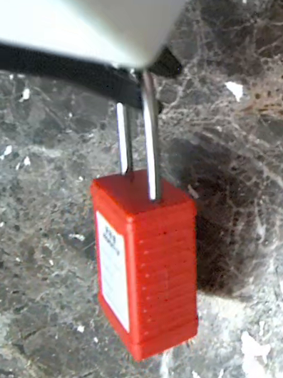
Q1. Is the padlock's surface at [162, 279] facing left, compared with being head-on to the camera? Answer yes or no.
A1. No

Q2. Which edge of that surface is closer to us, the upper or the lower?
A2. Upper

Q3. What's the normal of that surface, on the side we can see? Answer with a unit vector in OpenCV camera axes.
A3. (0.26, 0.31, -0.91)

